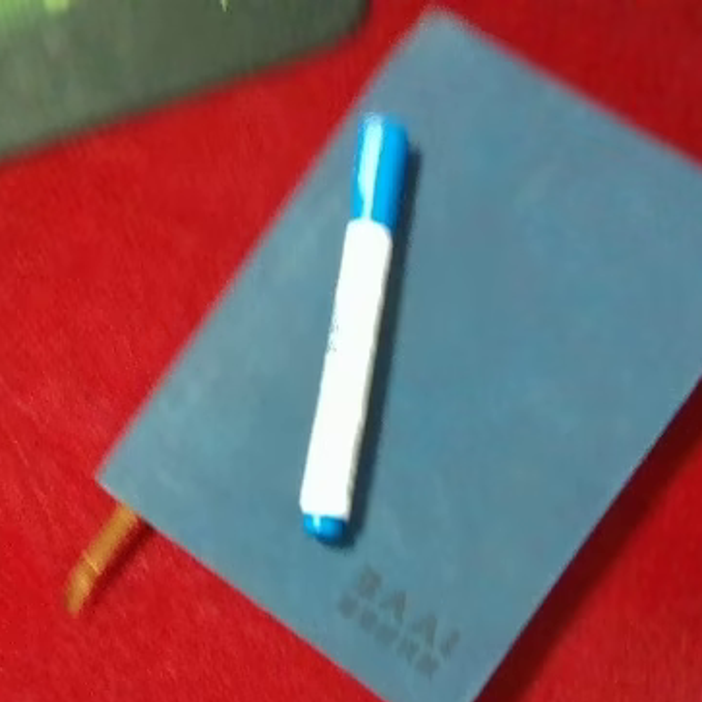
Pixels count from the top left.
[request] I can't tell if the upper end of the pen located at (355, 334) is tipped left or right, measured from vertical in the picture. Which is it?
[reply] Right.
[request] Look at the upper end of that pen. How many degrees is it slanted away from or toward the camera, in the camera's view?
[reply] Away by 15°.
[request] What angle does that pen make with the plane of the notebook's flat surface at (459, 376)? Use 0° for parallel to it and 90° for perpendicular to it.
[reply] 0°.
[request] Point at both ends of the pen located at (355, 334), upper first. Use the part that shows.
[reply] (395, 117) and (316, 539)
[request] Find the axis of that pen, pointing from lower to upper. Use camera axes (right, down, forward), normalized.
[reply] x=0.18, y=-0.95, z=0.24
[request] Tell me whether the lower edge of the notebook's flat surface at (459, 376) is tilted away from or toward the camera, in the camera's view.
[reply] Toward.
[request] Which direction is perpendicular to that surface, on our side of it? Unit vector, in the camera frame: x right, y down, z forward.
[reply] x=-0.09, y=-0.25, z=-0.96
